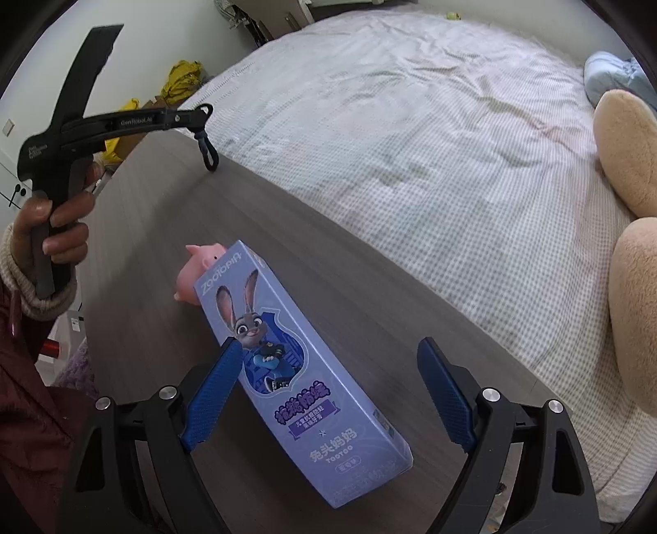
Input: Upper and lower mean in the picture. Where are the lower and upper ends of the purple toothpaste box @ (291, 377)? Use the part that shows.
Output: (376, 494) and (221, 249)
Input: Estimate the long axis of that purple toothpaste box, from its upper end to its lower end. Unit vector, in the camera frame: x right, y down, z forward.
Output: (0.55, 0.69, -0.46)
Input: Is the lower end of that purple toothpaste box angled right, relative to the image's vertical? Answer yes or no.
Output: yes
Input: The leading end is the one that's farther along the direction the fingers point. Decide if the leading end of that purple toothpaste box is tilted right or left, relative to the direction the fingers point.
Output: left
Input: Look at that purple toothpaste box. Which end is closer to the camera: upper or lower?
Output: the lower end
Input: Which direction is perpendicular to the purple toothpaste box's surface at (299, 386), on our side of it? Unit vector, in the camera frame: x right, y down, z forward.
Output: (-0.26, -0.38, -0.89)
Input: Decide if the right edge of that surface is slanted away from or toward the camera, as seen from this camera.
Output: toward the camera
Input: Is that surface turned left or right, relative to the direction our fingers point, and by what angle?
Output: left by 18 deg
